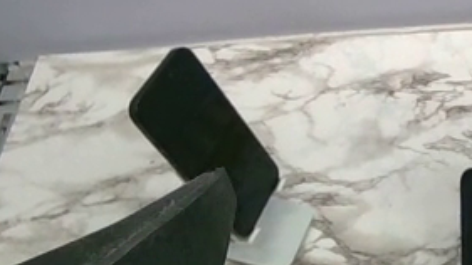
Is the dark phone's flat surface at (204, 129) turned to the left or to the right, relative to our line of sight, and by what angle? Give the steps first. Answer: Normal (right, down, forward): (0.72, -0.04, -0.69)
Result: 44° right
